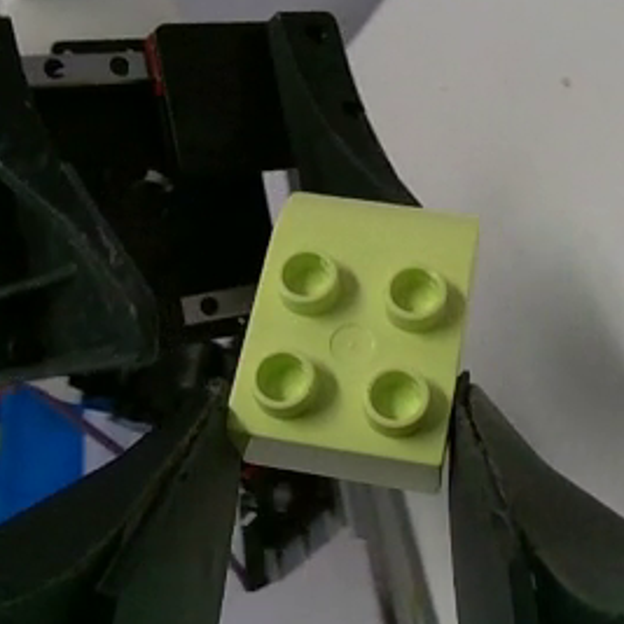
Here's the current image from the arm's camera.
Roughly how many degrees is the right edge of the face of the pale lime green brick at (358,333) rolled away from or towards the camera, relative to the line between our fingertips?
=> 1° away
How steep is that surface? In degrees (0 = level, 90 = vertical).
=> 51°
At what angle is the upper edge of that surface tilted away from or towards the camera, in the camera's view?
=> 23° away
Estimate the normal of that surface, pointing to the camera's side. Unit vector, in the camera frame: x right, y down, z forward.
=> (-0.05, -0.41, -0.91)
